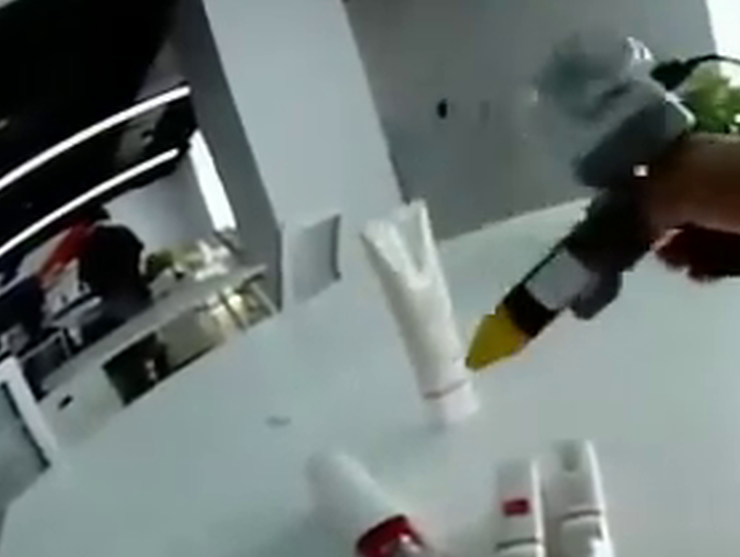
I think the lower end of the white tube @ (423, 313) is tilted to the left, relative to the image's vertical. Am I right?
no
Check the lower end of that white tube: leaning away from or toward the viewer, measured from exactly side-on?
away from the viewer
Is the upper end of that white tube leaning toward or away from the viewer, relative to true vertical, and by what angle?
away from the viewer by 1°
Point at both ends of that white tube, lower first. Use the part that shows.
(457, 420) and (390, 208)
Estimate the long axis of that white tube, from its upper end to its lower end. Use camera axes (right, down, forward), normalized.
x=0.32, y=0.93, z=0.16
